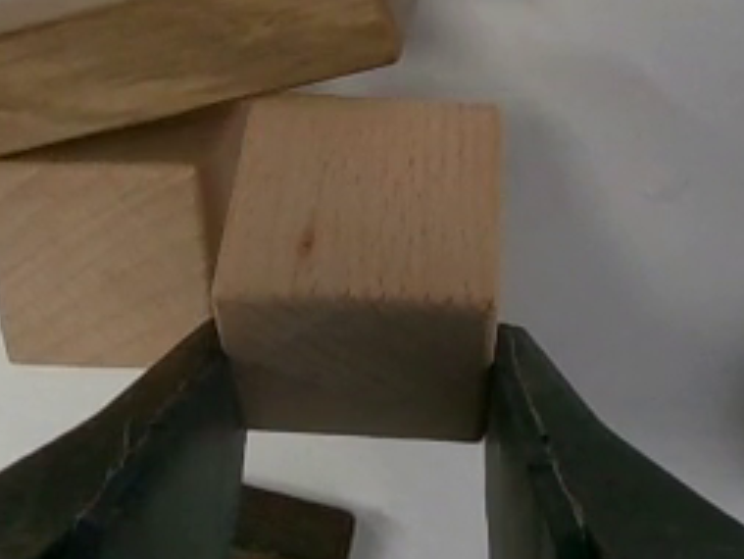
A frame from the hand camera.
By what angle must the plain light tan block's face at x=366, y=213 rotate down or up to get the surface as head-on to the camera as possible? turn it 40 degrees down
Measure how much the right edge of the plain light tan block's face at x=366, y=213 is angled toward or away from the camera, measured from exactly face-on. 5 degrees toward the camera
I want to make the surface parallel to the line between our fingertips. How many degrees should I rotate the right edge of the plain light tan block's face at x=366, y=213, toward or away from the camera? turn it 2 degrees away from the camera
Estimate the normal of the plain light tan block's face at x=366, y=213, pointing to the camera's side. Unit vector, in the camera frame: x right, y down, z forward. (-0.07, -0.59, -0.80)
